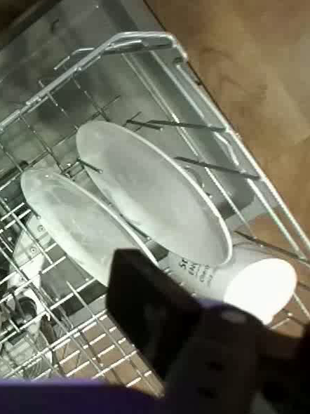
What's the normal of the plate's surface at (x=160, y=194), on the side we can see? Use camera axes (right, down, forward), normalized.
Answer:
x=-0.68, y=0.63, z=-0.38
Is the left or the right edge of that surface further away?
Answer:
the left edge
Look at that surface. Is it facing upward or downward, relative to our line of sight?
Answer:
downward
